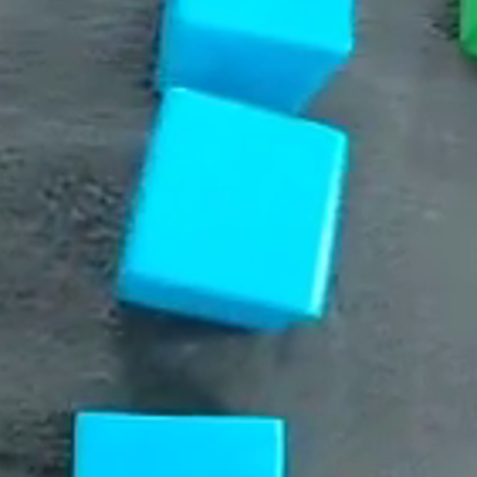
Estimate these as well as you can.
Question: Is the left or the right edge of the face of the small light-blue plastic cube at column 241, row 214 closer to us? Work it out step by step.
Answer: Normal (right, down, forward): (0.24, -0.22, -0.95)
Result: left

